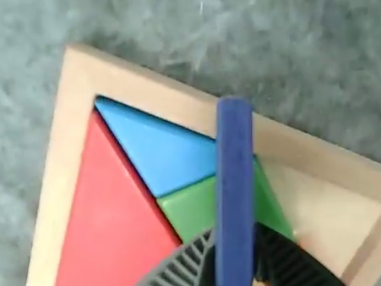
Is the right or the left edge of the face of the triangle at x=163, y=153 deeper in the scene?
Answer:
Left
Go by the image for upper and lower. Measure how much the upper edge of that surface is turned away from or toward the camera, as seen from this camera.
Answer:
21 deg toward
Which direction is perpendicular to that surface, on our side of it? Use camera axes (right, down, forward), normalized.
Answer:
[-0.11, 0.33, -0.94]
